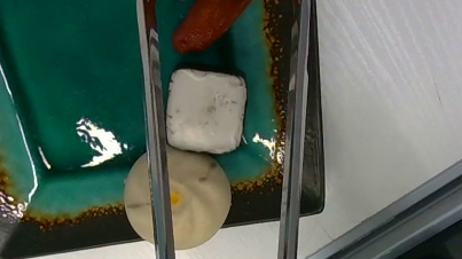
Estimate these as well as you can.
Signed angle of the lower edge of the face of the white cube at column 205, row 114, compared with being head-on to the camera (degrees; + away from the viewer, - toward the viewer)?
13

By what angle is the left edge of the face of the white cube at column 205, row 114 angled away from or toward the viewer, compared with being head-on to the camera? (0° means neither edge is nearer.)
Away by 3°.

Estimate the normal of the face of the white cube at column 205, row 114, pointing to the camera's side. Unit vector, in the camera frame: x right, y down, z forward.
x=-0.01, y=0.25, z=-0.97

